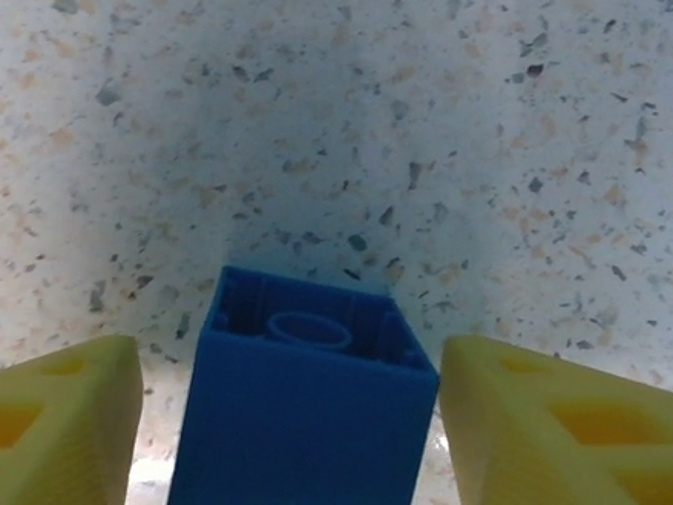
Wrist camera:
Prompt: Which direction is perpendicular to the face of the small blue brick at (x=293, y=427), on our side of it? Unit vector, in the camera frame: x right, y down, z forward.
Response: x=0.09, y=0.24, z=-0.97

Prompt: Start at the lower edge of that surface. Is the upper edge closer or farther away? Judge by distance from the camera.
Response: Closer.

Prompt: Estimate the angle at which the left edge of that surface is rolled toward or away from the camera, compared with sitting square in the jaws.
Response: 1 degree toward the camera.

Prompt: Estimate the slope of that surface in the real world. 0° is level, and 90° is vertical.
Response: 1 degree.

